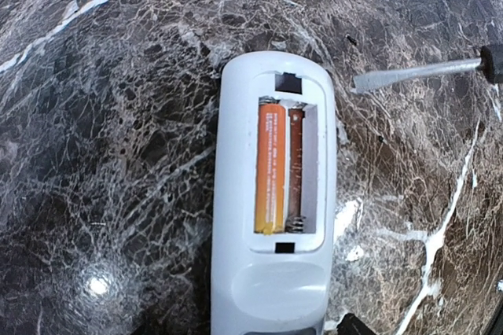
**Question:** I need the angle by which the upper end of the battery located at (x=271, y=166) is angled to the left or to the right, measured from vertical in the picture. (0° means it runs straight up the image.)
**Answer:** 1° to the right

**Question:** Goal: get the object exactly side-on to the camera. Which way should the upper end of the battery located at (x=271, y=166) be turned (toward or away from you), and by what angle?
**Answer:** turn it 9° toward me

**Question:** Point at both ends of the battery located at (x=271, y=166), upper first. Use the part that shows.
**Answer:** (x=271, y=97) and (x=269, y=234)

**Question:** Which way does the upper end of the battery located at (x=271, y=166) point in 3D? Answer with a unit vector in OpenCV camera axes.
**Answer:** [0.02, -0.99, 0.13]

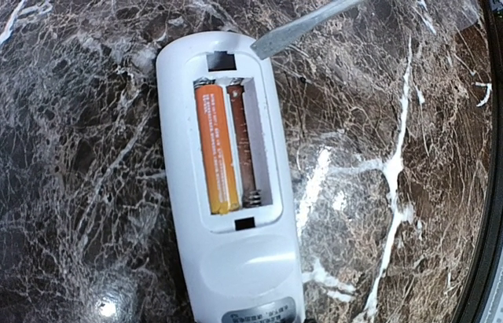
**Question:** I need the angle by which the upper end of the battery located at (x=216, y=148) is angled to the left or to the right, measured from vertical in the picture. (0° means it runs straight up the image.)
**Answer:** 7° to the left

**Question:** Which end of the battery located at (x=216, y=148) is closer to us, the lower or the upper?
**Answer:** the lower end

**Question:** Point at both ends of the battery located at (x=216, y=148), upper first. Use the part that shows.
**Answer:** (x=208, y=82) and (x=225, y=214)

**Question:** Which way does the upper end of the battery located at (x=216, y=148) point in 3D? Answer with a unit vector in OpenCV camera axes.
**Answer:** [-0.14, -0.99, 0.08]

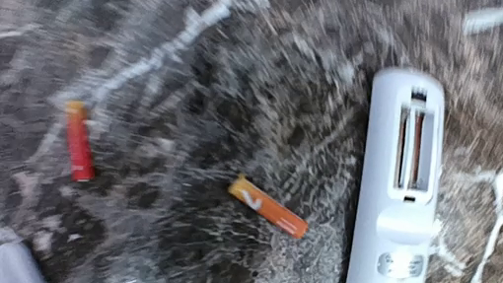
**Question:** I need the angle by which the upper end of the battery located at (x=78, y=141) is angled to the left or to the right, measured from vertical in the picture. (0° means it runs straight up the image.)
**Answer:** 7° to the left

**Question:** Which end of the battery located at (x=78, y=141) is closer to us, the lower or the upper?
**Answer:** the lower end

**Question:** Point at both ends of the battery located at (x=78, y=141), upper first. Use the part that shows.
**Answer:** (x=74, y=100) and (x=83, y=181)

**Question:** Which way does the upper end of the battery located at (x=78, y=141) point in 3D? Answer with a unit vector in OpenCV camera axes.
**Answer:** [-0.24, -0.96, 0.17]

